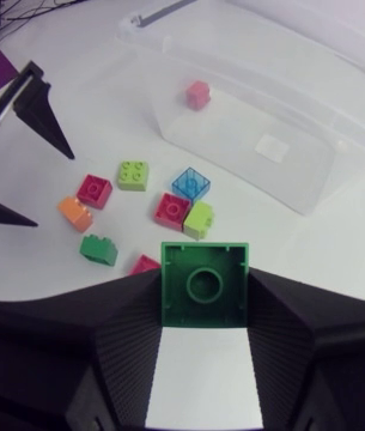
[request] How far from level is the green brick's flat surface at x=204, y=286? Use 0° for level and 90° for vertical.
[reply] 18 deg.
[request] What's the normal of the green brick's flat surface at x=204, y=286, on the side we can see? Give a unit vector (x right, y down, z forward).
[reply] (-0.09, -0.11, -0.99)
